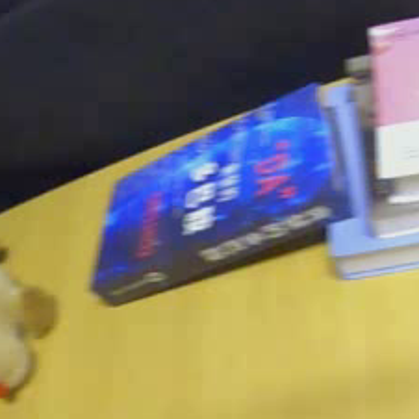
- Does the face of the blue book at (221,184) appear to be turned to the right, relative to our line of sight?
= No.
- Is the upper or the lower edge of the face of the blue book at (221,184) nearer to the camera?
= Lower.
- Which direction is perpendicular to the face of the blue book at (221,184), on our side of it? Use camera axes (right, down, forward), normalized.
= x=-0.59, y=-0.61, z=-0.53
